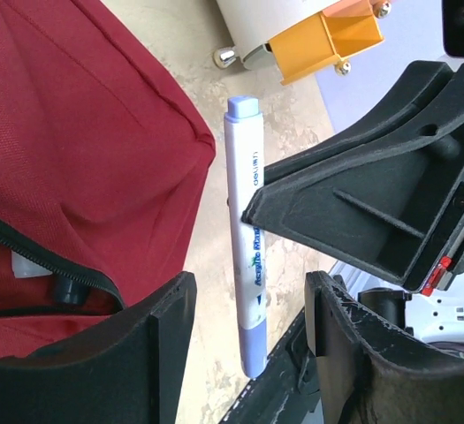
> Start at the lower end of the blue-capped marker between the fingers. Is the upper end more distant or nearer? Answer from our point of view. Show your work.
Ends: upper (240, 96); lower (252, 377)
Axis, lower to upper (right, down, forward): x=-0.05, y=-0.92, z=-0.39
Result: Nearer.
